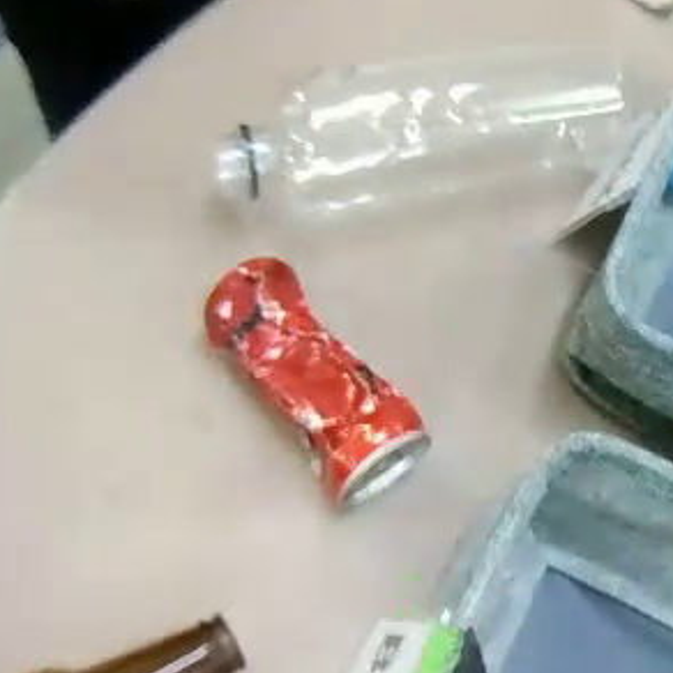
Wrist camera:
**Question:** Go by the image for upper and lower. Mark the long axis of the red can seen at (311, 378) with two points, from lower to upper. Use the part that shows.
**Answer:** (398, 479) and (227, 274)

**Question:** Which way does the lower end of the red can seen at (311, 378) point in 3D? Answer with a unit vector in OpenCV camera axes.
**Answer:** [0.60, 0.68, -0.42]

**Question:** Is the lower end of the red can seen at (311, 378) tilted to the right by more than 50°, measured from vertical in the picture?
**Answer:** nope

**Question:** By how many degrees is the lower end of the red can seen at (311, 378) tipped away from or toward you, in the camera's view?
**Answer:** 25° toward

